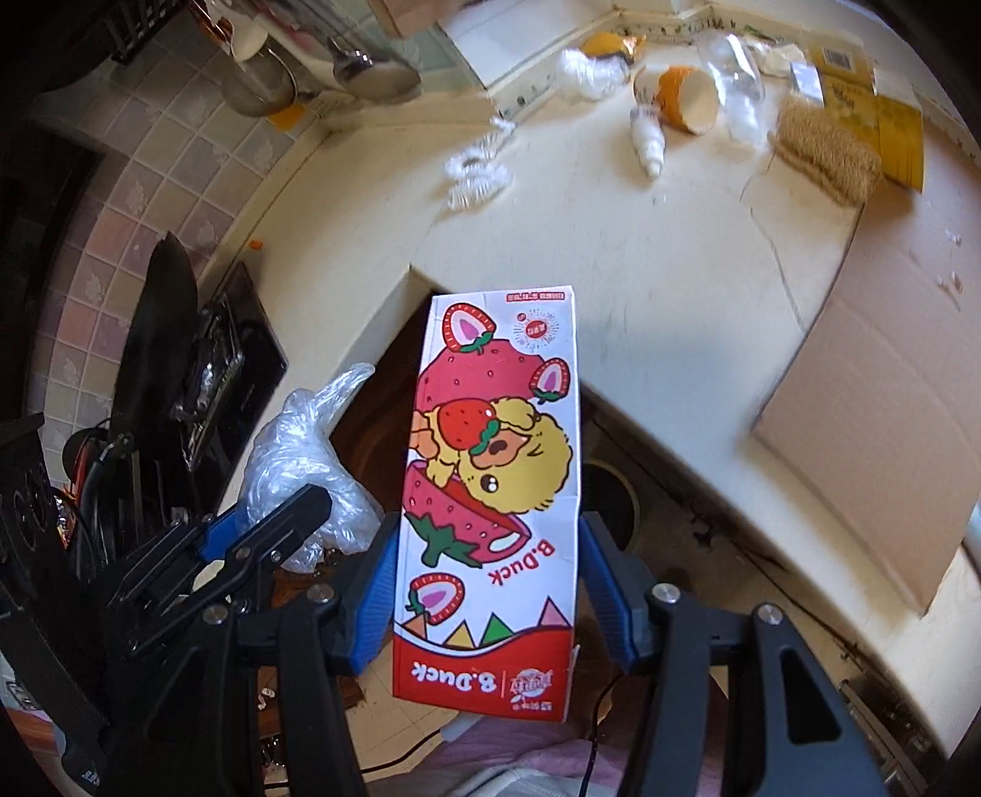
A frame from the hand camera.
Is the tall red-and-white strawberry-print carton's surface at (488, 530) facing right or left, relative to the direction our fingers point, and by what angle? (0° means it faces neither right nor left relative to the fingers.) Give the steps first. Normal (right, down, forward): x=-0.21, y=-0.41, z=-0.89
Fingers: x=0.00, y=-0.20, z=0.98
Result: left by 15°
